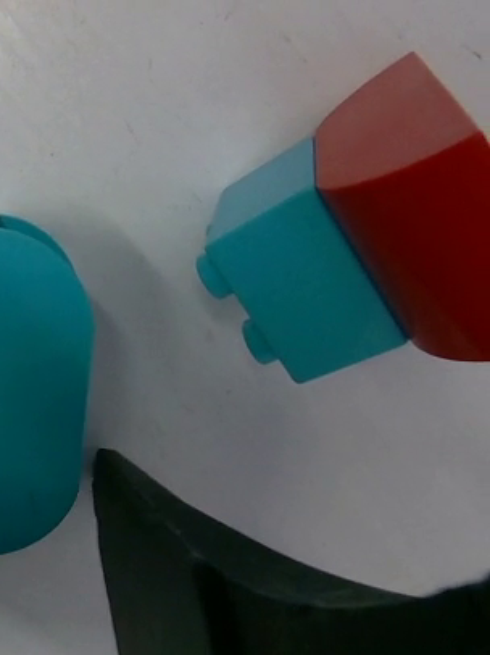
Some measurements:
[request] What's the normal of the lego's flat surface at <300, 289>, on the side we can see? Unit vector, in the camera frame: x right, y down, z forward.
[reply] (-0.11, 0.46, -0.88)
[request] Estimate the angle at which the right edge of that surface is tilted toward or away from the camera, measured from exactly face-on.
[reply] toward by 3 degrees
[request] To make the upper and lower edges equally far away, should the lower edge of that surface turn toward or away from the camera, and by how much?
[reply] turn it toward the camera by 24 degrees
